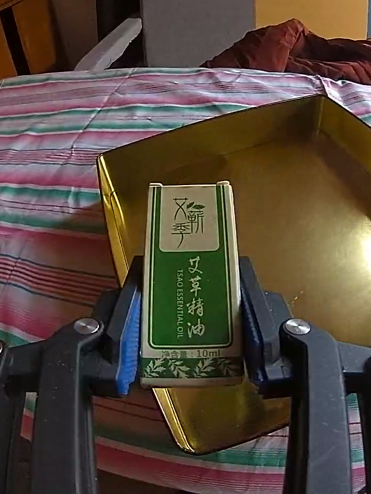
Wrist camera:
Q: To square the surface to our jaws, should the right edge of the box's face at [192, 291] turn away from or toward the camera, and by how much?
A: Turn it away from the camera by 3°
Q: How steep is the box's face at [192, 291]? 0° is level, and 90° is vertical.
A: 14°
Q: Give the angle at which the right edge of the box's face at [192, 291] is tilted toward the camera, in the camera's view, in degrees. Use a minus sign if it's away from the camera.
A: 2
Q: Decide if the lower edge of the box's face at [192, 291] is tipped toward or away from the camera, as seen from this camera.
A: Toward
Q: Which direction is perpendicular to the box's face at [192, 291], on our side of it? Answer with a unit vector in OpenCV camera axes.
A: [-0.06, -0.38, -0.92]
